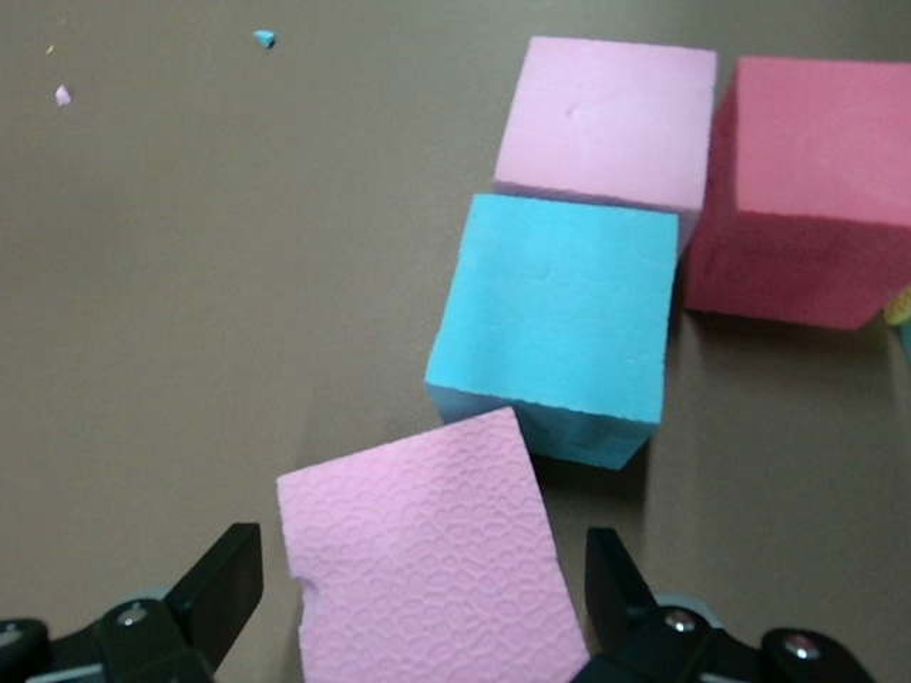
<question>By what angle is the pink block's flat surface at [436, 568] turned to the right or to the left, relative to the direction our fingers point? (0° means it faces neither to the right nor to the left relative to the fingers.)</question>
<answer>left by 6°</answer>
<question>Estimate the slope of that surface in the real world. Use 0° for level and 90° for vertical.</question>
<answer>1°</answer>
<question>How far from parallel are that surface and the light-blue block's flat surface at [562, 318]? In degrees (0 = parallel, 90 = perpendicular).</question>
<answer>1°</answer>
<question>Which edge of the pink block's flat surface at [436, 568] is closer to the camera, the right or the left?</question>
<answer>right</answer>
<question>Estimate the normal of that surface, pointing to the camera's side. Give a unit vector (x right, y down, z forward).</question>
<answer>[-0.11, -0.42, -0.90]</answer>
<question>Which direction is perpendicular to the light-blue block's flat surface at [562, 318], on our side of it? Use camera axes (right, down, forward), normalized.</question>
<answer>[-0.11, -0.40, -0.91]</answer>
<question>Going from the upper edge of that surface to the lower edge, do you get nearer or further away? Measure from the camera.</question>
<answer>nearer</answer>
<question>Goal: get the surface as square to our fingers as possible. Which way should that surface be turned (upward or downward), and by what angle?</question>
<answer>turn it down by 28°</answer>
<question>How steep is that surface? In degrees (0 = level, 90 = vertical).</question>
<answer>0°</answer>
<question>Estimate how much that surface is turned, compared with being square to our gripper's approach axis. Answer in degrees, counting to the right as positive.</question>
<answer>-6</answer>
